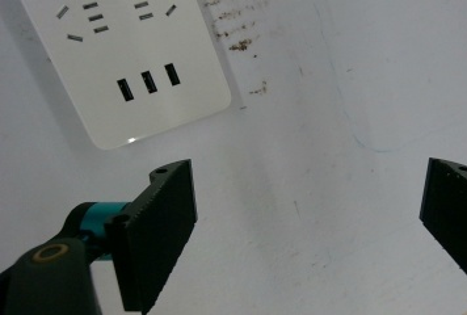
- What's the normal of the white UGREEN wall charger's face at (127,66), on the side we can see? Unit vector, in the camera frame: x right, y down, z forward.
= (0.07, 0.14, -0.99)
